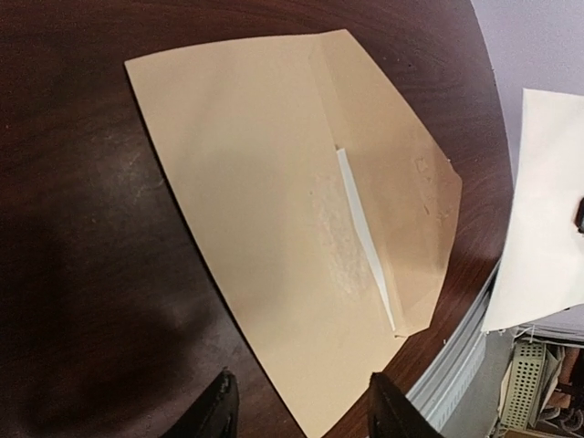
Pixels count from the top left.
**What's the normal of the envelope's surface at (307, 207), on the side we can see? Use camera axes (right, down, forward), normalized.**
(0.62, -0.01, -0.79)

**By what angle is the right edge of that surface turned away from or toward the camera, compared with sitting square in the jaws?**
away from the camera by 40°

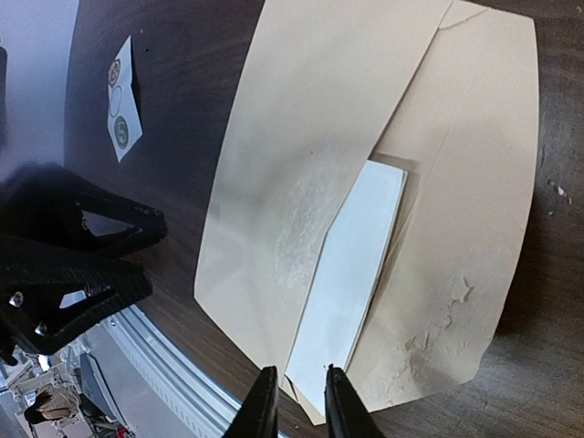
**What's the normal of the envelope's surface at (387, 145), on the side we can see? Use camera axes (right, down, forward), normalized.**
(-0.61, 0.16, -0.77)

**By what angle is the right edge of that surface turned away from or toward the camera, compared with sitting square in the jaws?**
toward the camera by 37°

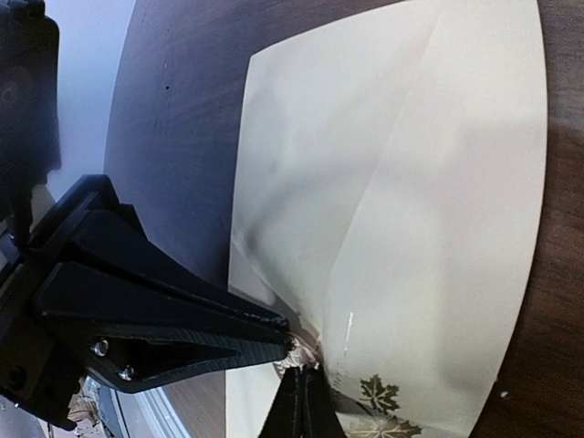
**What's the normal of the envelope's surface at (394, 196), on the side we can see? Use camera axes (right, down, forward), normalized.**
(-0.75, -0.02, -0.66)

